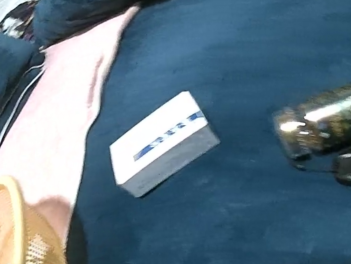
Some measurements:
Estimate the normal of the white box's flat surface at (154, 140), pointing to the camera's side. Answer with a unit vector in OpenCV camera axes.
x=-0.50, y=-0.54, z=-0.67

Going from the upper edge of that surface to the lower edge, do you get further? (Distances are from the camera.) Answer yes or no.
no

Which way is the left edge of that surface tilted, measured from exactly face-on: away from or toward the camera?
away from the camera

